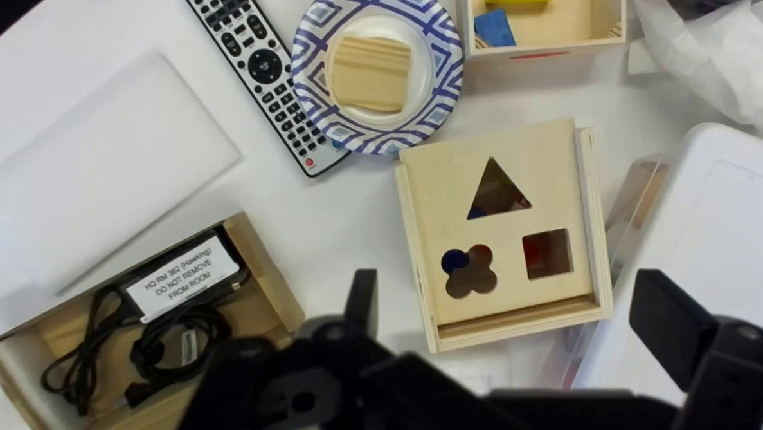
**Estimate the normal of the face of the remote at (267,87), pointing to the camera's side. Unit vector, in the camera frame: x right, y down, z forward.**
x=-0.04, y=0.11, z=-0.99

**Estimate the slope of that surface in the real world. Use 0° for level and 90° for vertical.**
1°

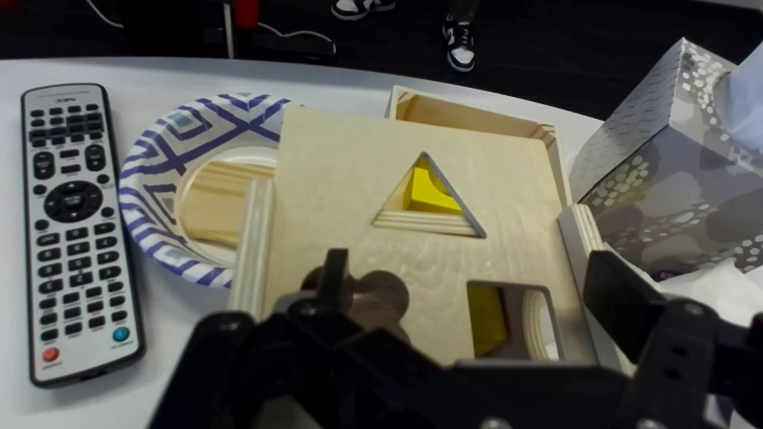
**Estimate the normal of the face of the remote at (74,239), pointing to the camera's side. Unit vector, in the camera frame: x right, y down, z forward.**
x=0.19, y=-0.54, z=-0.82

